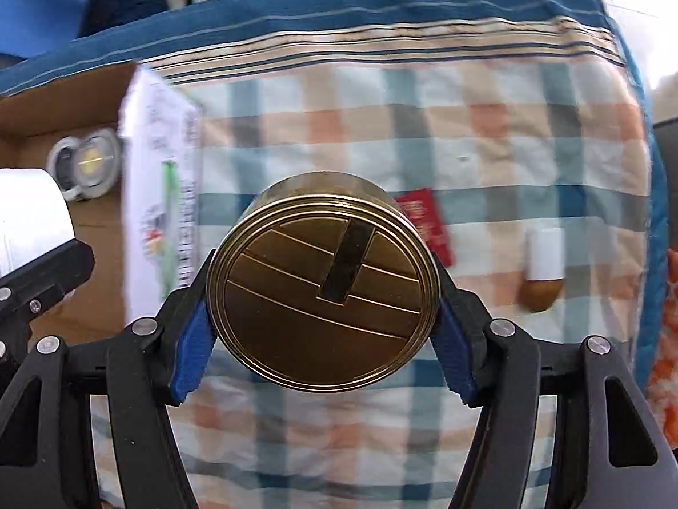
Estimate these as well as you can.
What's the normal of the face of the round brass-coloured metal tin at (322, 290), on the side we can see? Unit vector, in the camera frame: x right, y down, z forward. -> [0.03, 0.32, -0.95]
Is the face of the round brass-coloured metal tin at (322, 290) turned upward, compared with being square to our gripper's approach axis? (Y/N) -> Y
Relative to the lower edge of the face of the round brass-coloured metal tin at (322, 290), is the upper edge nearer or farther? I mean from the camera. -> Nearer.
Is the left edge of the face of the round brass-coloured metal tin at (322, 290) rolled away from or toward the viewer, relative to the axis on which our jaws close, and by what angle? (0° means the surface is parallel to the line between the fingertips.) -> Away by 2°.
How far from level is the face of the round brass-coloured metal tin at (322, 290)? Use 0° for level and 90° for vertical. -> 16°.
